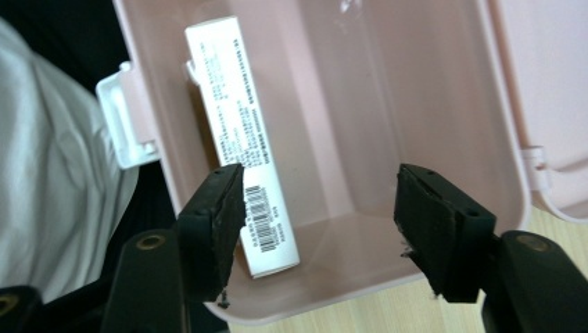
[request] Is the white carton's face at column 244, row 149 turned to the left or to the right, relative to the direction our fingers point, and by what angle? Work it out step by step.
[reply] Normal (right, down, forward): [0.05, 0.04, -1.00]
Fingers: [-0.01, -0.30, 0.96]
Result: Right by 3 degrees
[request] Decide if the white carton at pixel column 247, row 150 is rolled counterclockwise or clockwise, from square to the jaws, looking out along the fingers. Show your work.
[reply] Ends: upper column 208, row 21; lower column 283, row 270
Axis, lower to upper (right, down, forward): [-0.28, -0.96, -0.05]
Fingers: [-0.01, -0.30, 0.96]
Result: CCW
